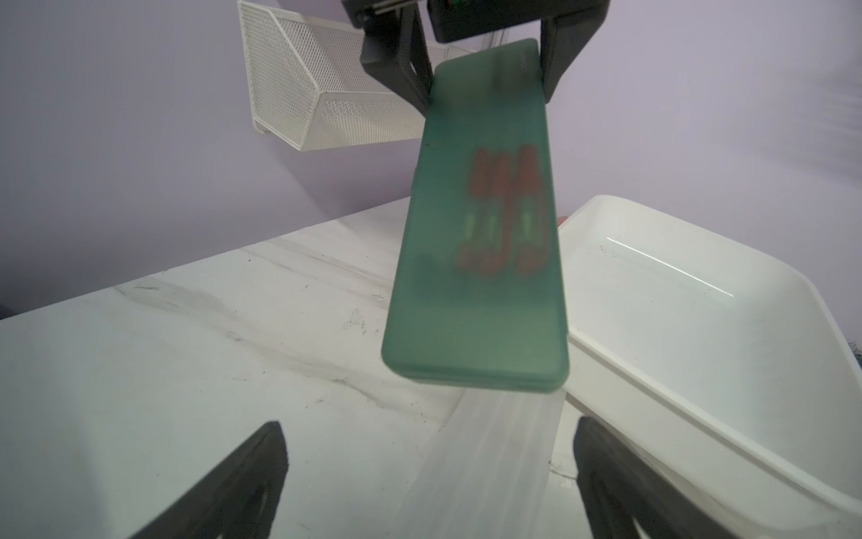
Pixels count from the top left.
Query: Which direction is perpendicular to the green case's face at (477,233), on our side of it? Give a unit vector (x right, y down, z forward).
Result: x=-0.24, y=-0.47, z=-0.85
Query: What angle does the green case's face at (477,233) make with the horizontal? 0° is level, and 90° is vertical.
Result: 34 degrees.
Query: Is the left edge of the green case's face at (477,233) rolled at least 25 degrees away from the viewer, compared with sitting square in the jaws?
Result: No.
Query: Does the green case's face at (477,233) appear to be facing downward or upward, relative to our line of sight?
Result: Upward.
